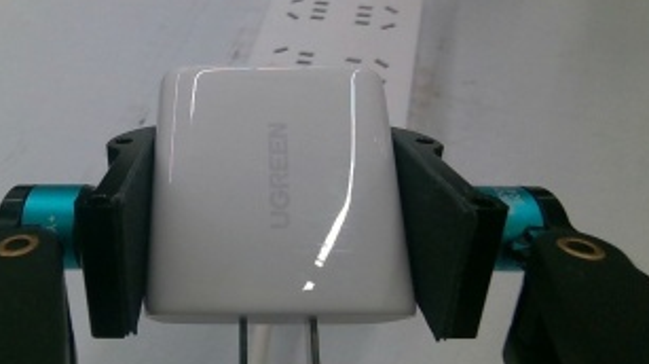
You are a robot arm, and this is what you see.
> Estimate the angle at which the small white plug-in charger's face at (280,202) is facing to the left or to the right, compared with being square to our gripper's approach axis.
5° left
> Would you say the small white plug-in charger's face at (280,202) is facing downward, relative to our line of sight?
no
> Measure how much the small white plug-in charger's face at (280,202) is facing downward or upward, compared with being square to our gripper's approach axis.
39° up
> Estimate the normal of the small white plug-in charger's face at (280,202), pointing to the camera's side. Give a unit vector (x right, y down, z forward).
[0.13, -0.32, -0.94]
